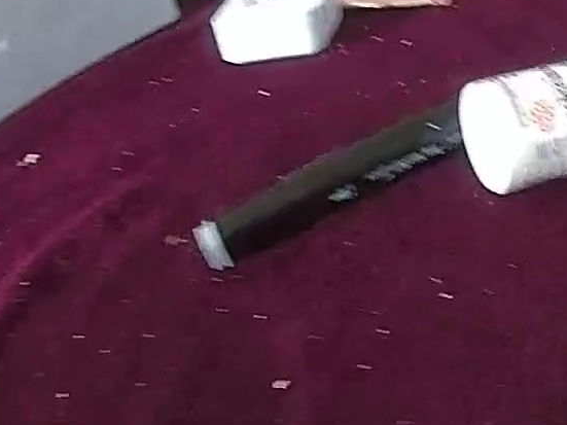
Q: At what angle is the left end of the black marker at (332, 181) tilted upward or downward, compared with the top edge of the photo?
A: 28 degrees down
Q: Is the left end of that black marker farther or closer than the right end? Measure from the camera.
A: closer
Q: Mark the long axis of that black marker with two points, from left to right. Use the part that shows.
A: (201, 256) and (467, 114)
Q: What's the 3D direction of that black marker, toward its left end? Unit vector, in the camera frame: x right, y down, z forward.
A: [-0.88, 0.47, -0.07]
